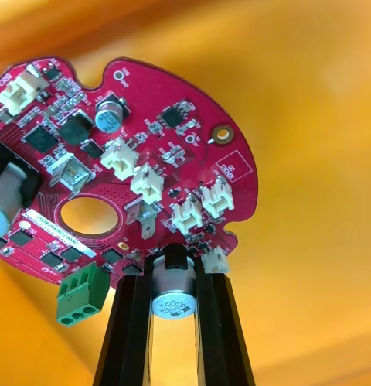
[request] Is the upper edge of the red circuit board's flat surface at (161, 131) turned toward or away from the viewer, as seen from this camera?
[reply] Toward.
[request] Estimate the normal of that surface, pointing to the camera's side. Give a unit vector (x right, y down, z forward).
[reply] (0.05, 0.59, -0.81)
